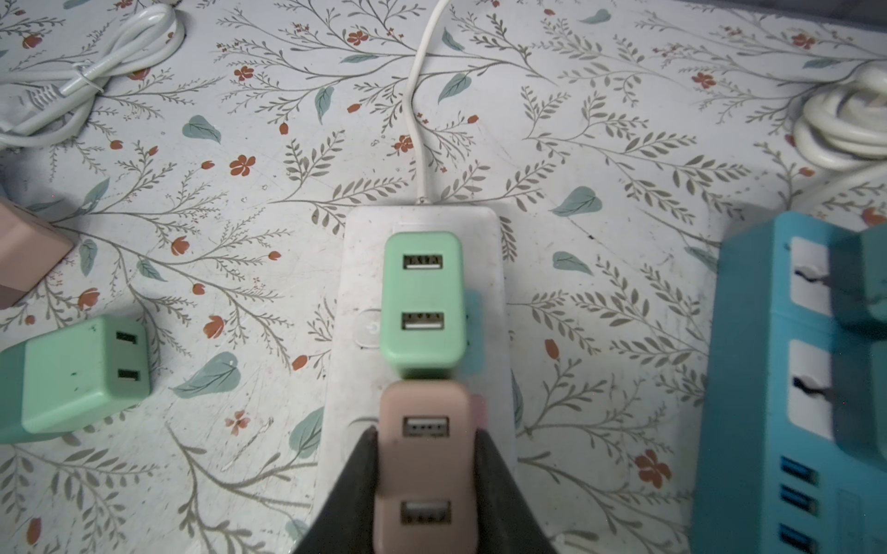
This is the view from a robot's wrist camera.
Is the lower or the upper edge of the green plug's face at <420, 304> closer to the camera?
Lower.

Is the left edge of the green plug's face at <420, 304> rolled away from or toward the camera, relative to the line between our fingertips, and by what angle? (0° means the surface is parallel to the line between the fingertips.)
Away by 1°.

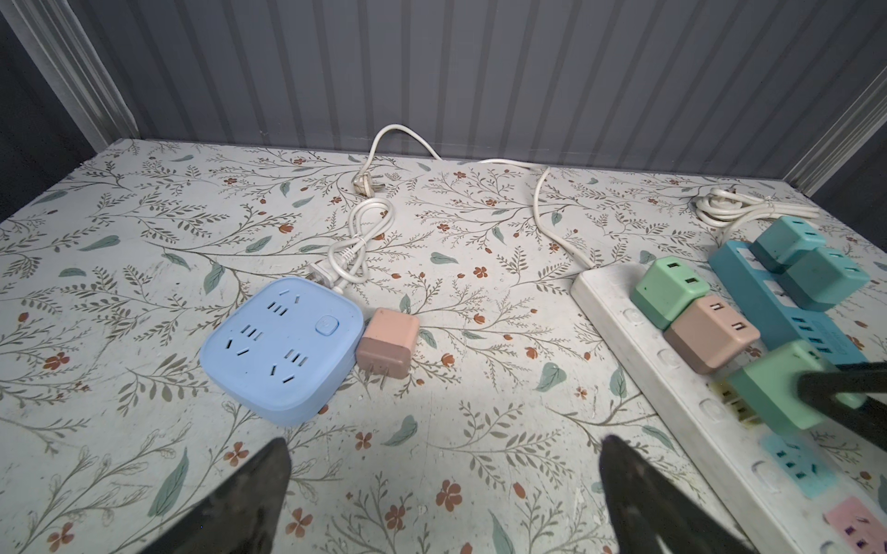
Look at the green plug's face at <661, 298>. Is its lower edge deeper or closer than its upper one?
Deeper.

